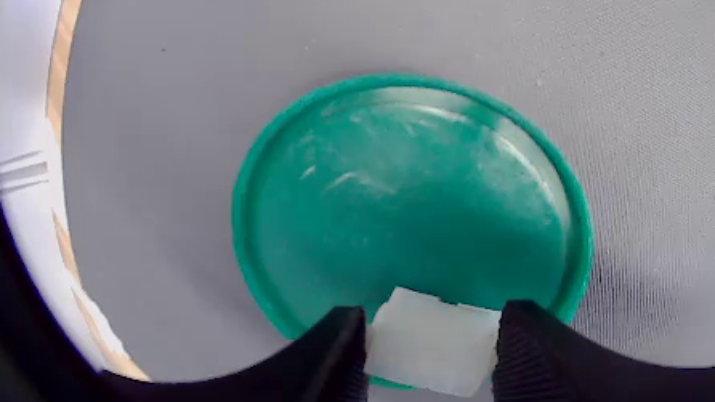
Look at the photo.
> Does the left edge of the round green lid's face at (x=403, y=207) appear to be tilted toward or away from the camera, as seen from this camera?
away
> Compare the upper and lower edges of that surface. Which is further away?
lower
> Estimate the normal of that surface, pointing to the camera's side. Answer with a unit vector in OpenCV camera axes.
x=-0.30, y=0.30, z=-0.91
